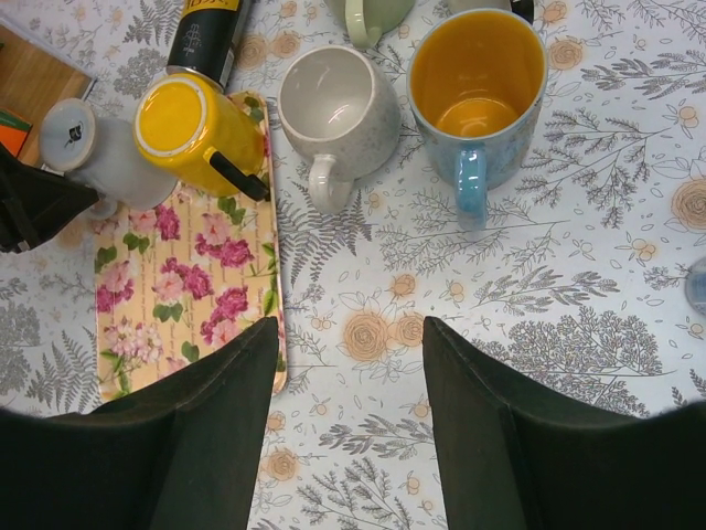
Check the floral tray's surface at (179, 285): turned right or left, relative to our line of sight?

Left

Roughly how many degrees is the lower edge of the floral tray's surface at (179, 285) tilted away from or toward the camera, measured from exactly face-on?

5 degrees toward the camera

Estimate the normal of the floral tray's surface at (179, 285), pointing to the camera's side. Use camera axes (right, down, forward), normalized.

x=-0.28, y=-0.11, z=-0.95

